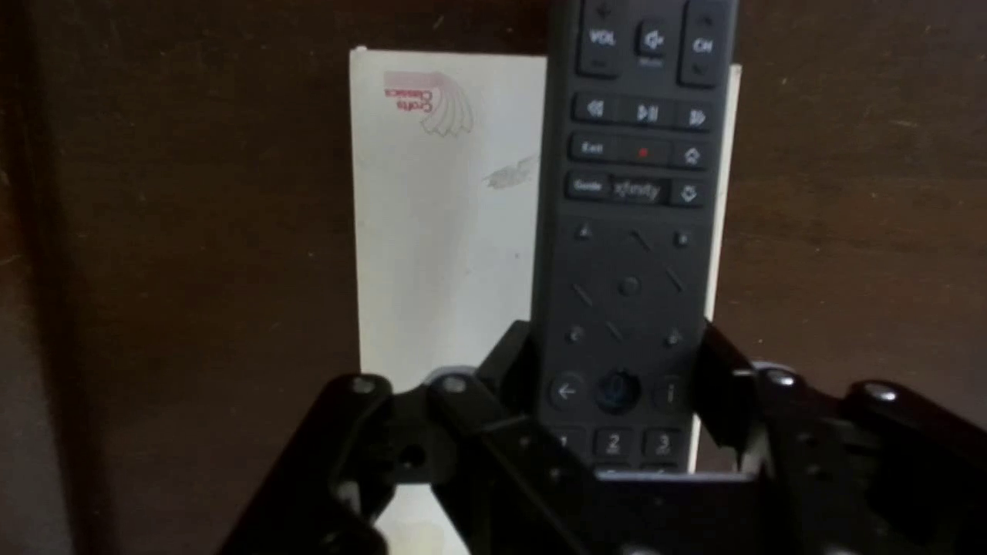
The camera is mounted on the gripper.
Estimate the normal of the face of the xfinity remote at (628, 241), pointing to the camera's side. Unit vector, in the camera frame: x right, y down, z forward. [0.10, 0.13, -0.99]
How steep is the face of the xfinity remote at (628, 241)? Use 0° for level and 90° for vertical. 7°.
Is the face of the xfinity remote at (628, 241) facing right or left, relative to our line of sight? Right.
